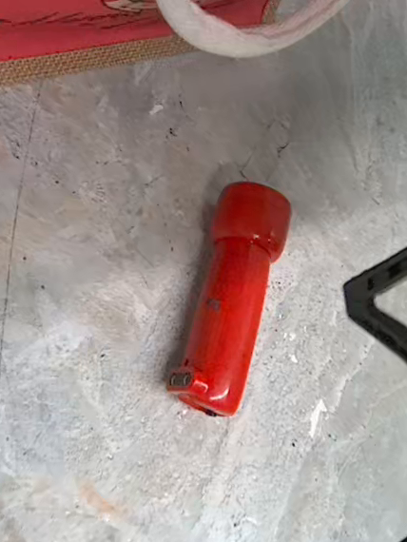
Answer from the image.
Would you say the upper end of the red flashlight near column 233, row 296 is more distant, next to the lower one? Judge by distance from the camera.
yes
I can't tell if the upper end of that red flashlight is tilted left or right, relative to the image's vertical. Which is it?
right
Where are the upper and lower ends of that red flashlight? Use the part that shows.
column 260, row 185 and column 206, row 412
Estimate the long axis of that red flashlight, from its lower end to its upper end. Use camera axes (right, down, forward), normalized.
x=0.25, y=-0.91, z=0.33
